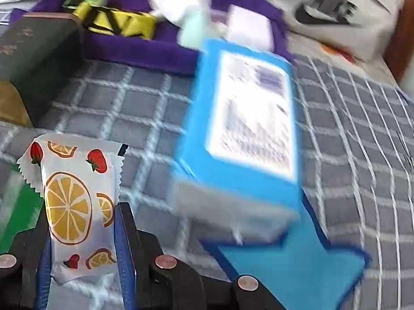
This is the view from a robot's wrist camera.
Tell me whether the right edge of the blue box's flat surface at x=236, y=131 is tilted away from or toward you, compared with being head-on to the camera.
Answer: Away
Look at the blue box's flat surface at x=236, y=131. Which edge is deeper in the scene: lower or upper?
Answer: Upper
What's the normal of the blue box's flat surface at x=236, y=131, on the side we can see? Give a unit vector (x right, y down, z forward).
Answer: [0.21, -0.54, -0.81]
